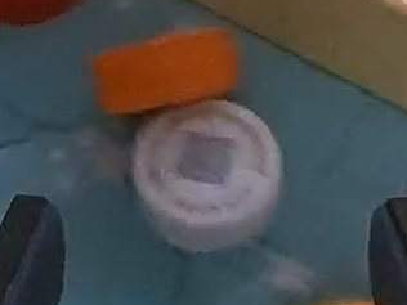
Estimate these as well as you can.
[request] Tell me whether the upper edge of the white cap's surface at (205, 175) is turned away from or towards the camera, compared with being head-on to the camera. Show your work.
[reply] Normal (right, down, forward): [-0.08, -0.37, -0.93]
Result: Away
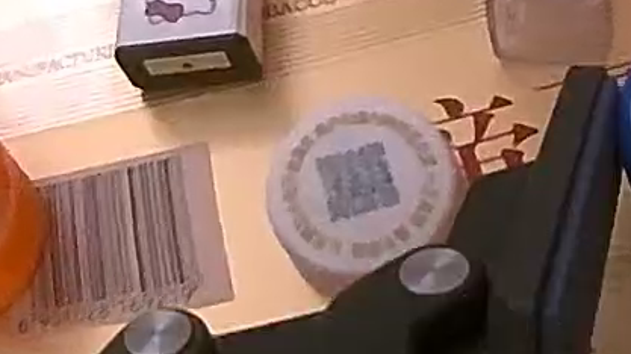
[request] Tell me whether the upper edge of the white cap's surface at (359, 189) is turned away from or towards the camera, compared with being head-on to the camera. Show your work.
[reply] Normal (right, down, forward): [-0.27, -0.39, -0.88]
Result: Away
